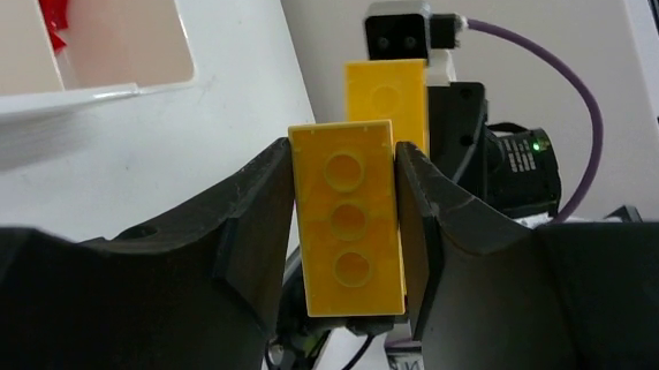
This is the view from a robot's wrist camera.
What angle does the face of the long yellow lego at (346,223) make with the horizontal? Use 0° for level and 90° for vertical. 78 degrees
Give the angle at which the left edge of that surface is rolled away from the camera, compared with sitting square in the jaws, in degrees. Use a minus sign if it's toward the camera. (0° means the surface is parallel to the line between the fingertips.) 0
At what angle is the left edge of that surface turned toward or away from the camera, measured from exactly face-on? 3 degrees away from the camera
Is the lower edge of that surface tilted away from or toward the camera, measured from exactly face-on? away from the camera
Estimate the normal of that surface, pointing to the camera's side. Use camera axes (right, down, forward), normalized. x=-0.09, y=0.23, z=-0.97
